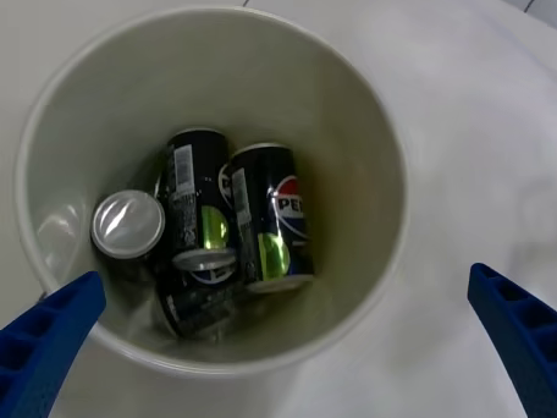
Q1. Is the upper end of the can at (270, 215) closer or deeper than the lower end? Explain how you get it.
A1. Ends: upper (258, 144); lower (282, 290)
Axis, lower to upper (right, down, forward): [-0.16, -0.92, 0.37]
Result: Deeper.

